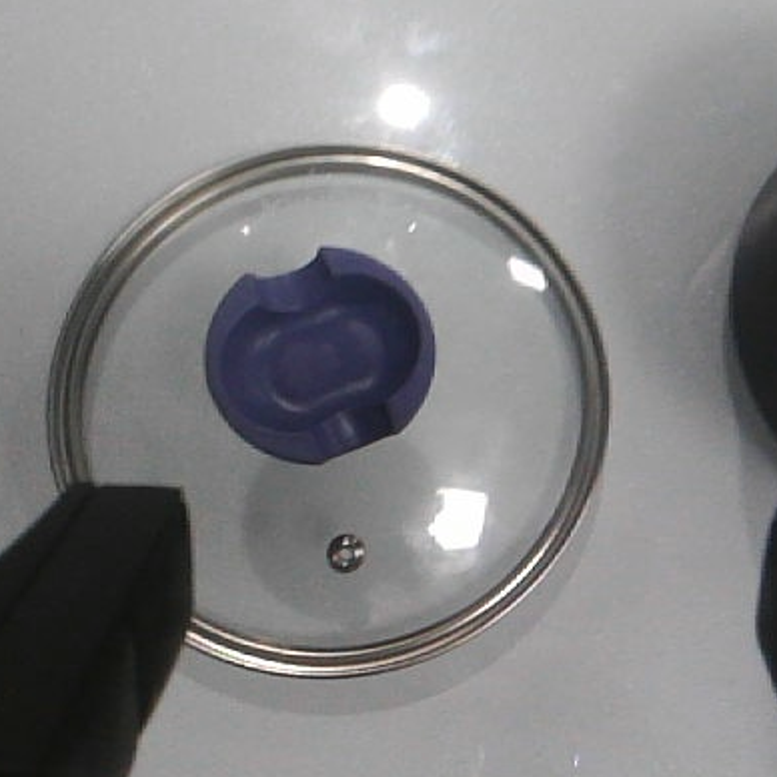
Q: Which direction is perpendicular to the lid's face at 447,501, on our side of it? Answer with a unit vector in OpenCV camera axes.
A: [-0.03, -0.22, -0.97]
